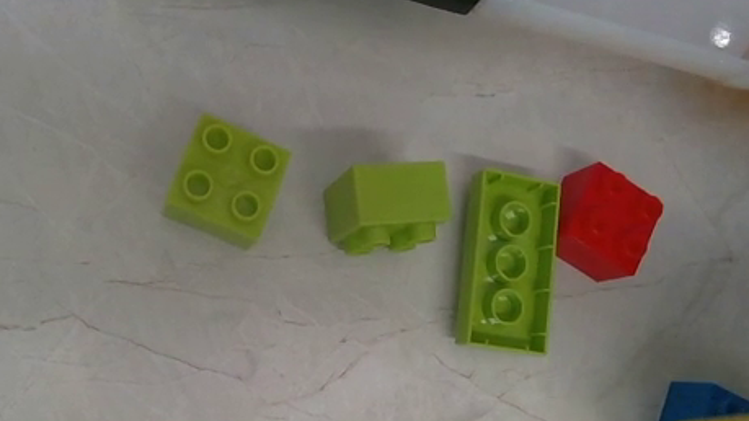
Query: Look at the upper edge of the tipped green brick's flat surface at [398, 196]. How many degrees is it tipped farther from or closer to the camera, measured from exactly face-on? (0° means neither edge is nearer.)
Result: farther by 18°
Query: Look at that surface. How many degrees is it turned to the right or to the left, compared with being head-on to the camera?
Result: right by 24°
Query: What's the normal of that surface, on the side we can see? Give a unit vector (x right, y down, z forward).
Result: (0.36, -0.26, -0.90)
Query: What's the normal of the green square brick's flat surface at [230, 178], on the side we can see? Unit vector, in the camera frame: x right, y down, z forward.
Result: (0.37, -0.23, -0.90)
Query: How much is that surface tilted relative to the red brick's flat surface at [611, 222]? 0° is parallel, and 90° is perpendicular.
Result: 5°
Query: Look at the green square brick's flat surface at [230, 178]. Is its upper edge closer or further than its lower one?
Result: further
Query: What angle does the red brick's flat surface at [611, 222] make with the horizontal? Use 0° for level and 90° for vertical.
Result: 4°
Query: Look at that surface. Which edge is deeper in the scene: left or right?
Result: right
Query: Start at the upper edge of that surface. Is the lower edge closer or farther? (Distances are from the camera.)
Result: closer
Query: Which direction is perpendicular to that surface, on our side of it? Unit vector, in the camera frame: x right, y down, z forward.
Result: (0.29, -0.25, -0.93)
